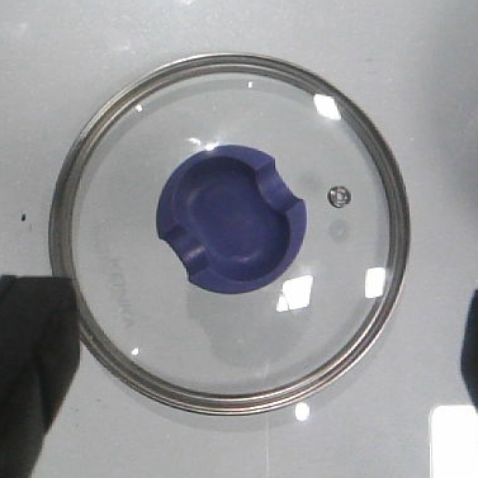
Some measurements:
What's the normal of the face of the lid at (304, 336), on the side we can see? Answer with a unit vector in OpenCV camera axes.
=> x=0.00, y=-0.02, z=-1.00
